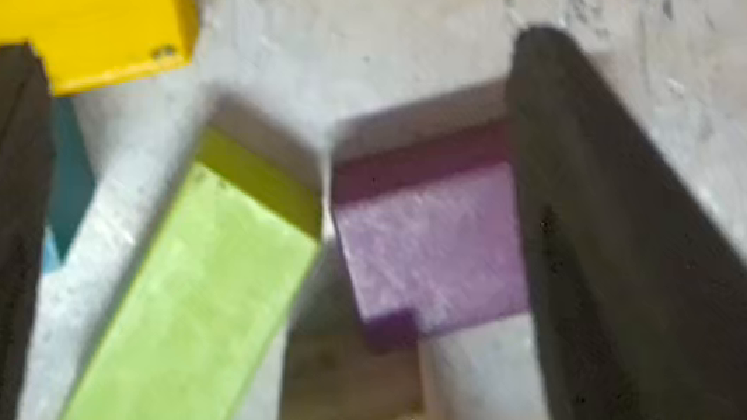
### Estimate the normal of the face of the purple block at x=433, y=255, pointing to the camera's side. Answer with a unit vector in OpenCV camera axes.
[0.01, 0.49, -0.87]

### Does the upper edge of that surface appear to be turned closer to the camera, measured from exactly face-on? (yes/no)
Yes.

